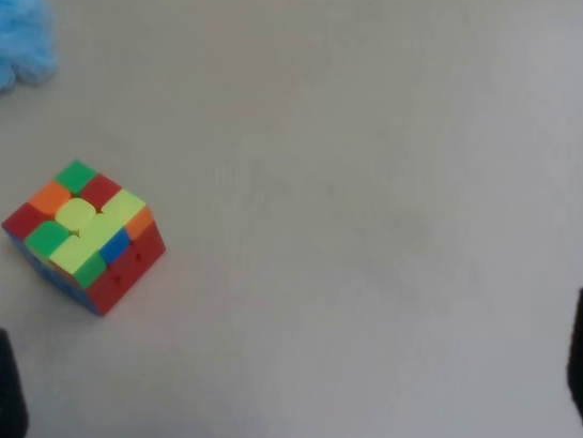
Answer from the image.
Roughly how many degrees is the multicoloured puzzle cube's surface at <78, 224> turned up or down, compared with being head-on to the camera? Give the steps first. Normal (right, down, forward): (-0.06, -0.55, -0.83)
Result: 35° up
